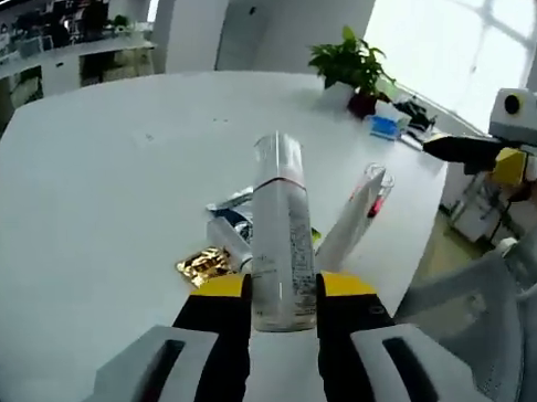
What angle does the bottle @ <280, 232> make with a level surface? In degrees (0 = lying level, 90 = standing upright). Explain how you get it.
Ends: upper <278, 132>; lower <282, 331>
Axis, lower to upper (right, down, forward): [0.01, -0.87, 0.49]
Up: [0.21, -0.72, -0.66]
Result: 18 deg

